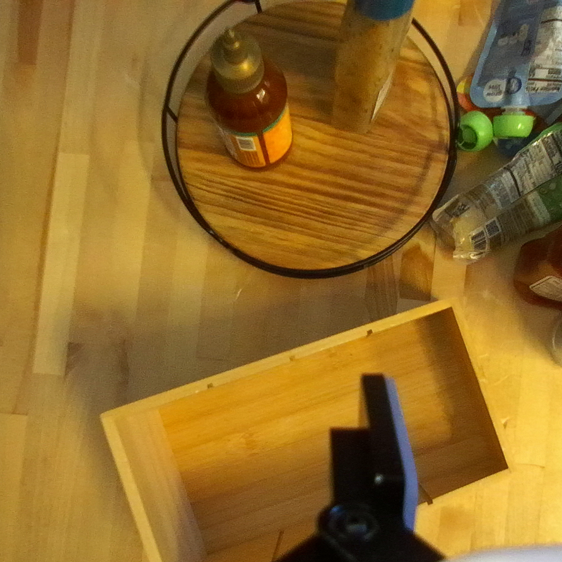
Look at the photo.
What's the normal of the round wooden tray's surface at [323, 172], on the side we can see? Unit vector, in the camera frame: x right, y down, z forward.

(-0.08, -0.12, -0.99)

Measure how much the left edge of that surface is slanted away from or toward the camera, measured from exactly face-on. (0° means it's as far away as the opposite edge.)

1 degree away.

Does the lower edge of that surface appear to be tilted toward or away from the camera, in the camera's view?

Toward.

